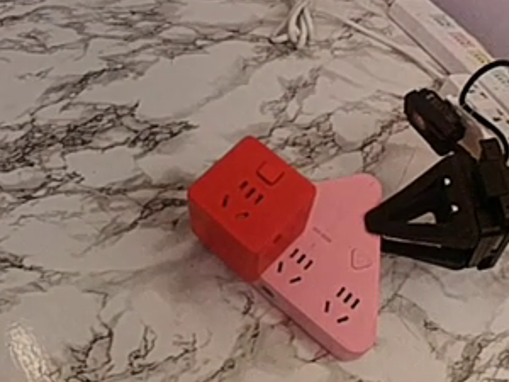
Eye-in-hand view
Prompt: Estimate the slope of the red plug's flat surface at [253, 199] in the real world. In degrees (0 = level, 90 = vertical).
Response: 24 degrees

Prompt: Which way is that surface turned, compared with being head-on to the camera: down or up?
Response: Up

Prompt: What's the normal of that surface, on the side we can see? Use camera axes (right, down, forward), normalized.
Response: (0.01, -0.43, -0.90)

